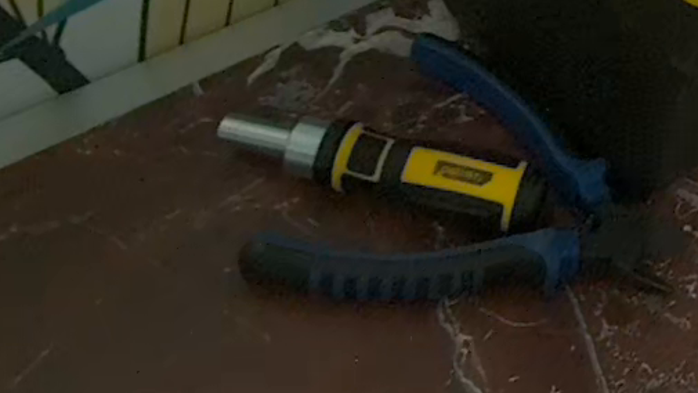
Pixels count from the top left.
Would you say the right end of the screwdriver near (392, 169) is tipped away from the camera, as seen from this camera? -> no
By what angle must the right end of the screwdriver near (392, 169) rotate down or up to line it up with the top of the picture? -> turn it 15 deg up
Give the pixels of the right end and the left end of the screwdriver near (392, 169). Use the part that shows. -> (543, 208) and (220, 124)
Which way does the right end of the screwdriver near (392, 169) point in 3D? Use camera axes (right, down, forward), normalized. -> [0.90, 0.28, -0.34]
